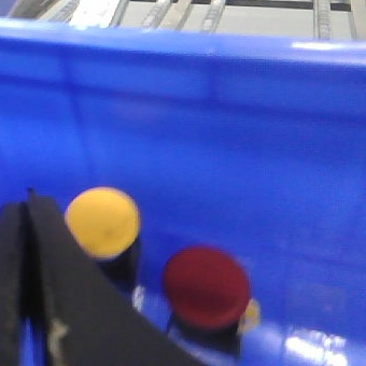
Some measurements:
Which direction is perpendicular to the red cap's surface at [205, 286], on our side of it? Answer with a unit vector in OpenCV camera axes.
(0.01, -0.46, -0.89)
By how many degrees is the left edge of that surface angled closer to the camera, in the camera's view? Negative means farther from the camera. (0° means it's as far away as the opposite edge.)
3
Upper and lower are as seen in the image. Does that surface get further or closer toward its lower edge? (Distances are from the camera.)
Closer
